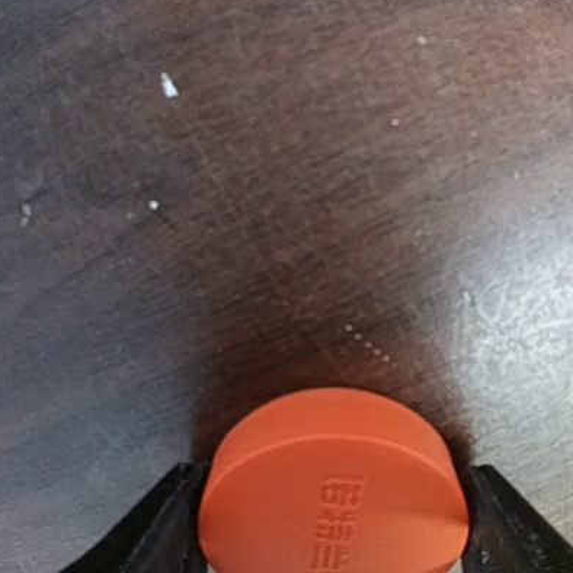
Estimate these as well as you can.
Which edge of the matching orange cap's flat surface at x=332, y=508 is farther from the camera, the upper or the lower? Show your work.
Normal (right, down, forward): [-0.06, 0.16, -0.99]
Result: Lower
